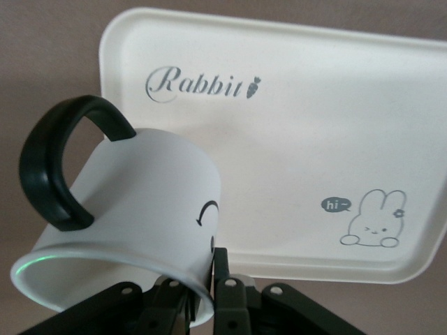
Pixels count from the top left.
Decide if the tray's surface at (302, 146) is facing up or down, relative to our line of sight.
down
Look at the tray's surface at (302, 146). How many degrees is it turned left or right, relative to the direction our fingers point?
right by 1°
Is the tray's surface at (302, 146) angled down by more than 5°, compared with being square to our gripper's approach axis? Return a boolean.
true
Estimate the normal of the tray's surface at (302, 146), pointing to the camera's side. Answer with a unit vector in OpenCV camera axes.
[0.01, 0.37, -0.93]
